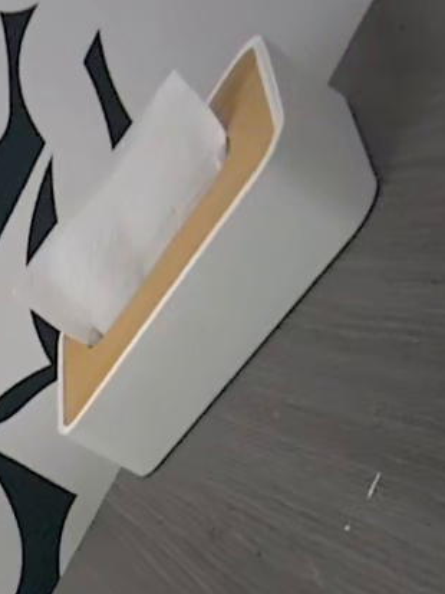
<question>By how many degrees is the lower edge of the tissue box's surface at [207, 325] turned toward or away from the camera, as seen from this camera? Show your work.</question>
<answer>Normal (right, down, forward): [0.18, 0.50, -0.85]
Result: 32° away.</answer>
